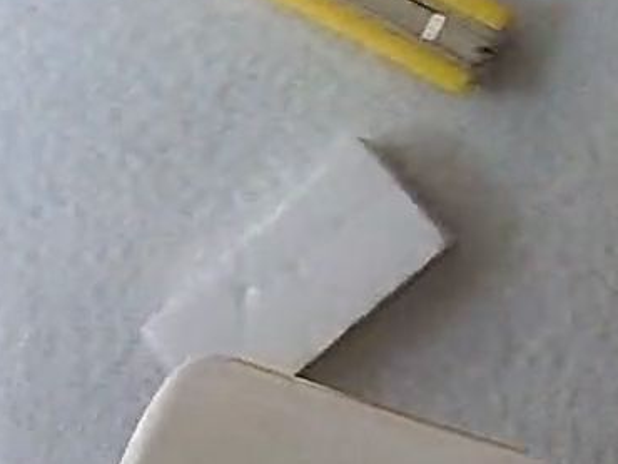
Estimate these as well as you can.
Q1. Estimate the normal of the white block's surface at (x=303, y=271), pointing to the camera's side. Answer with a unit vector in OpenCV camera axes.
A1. x=-0.23, y=0.06, z=-0.97

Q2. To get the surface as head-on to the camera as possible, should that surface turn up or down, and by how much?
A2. Turn it up by 6°.

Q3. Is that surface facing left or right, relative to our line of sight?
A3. Left.

